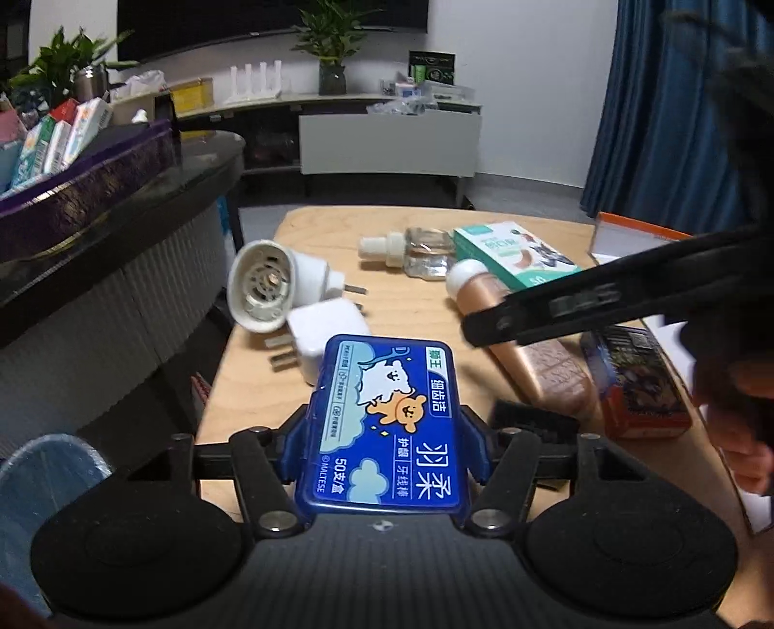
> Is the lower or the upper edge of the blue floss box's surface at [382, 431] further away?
upper
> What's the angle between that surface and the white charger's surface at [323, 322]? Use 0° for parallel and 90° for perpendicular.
7°
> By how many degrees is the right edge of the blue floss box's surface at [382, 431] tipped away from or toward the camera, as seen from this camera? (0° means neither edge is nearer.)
away by 4°
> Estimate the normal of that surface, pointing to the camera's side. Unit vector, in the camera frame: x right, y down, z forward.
x=0.07, y=-0.80, z=-0.60
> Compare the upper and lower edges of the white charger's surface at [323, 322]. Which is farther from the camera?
upper
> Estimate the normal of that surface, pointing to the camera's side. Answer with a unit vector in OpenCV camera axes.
x=0.03, y=-0.72, z=-0.69
